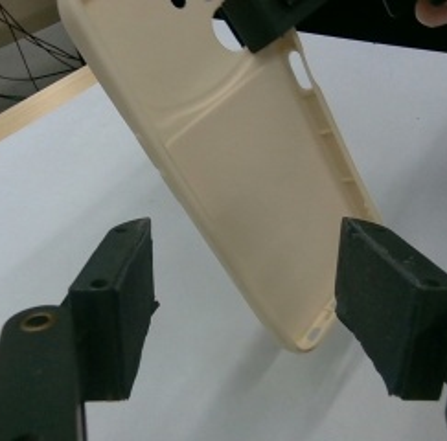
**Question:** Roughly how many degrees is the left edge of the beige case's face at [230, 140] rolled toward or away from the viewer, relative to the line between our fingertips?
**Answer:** Toward by 33 deg

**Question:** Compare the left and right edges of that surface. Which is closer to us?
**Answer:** Left

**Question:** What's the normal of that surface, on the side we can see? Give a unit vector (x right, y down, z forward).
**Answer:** [0.56, 0.00, -0.83]

